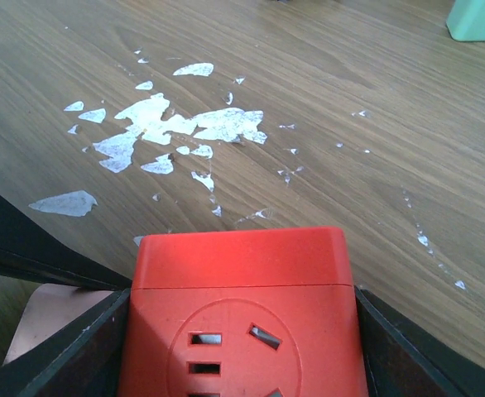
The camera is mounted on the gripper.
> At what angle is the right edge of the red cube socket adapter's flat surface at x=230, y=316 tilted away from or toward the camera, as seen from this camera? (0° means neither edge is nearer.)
10° toward the camera
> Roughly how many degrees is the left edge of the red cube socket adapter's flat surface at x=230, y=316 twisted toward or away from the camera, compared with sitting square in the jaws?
8° away from the camera
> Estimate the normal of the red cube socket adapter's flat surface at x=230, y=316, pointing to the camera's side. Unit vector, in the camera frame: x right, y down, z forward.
[-0.14, -0.43, -0.89]
